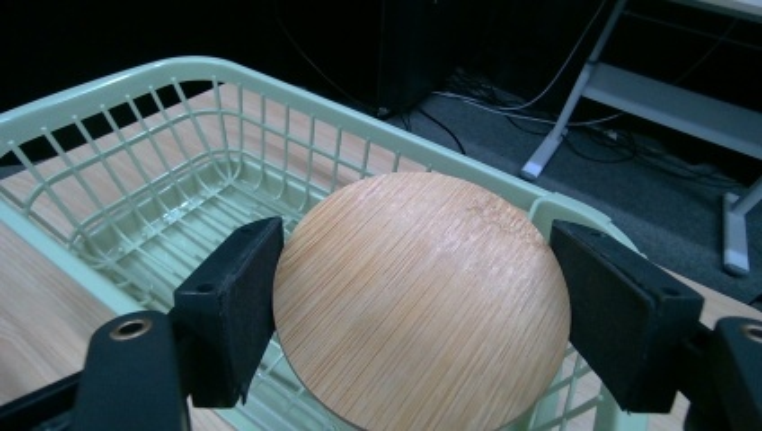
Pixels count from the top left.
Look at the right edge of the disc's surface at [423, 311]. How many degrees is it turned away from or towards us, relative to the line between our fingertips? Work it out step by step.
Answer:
Normal (right, down, forward): (0.04, -0.50, -0.87)
Line between the fingertips: (1.00, 0.01, 0.01)
Result: 2 degrees away.
